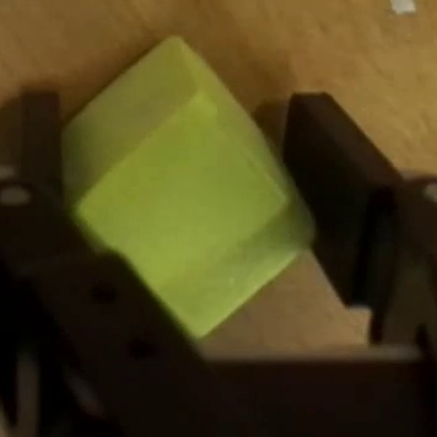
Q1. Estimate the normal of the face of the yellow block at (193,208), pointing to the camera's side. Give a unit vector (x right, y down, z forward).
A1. (0.28, 0.29, -0.91)

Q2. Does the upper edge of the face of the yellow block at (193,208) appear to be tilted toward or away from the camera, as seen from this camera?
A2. Toward.

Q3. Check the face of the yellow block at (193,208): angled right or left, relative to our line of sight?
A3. Right.

